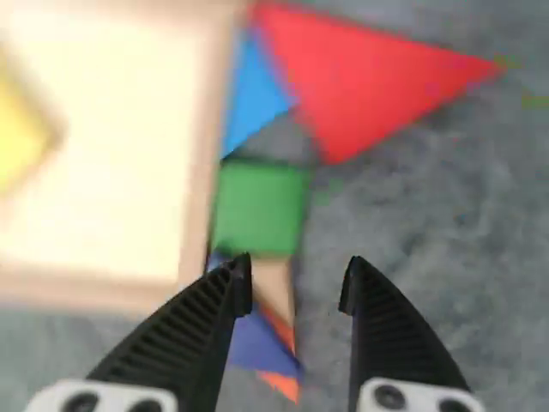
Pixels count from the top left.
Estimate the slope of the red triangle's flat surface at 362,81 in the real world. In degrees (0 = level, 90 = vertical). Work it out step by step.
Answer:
Normal (right, down, forward): [0.01, 0.33, -0.94]
Up: [0.01, 0.29, -0.96]
Result: 3 degrees
